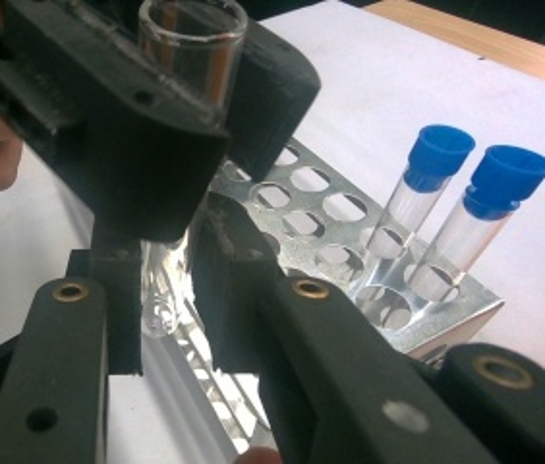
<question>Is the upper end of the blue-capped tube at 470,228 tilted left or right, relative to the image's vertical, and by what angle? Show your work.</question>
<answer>Ends: upper 527,150; lower 421,297
Result: 36 deg right.</answer>
